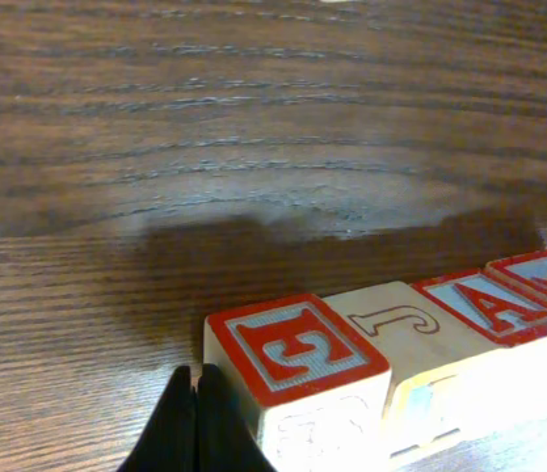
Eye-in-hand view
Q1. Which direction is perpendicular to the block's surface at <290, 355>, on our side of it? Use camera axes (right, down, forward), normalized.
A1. (0.08, -0.86, -0.50)

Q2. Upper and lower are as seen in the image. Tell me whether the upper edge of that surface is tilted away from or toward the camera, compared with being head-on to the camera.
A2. away

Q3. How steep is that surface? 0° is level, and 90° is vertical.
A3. 86°

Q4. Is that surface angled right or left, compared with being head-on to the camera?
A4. right

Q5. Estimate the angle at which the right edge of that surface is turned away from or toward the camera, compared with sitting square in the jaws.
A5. 1° toward

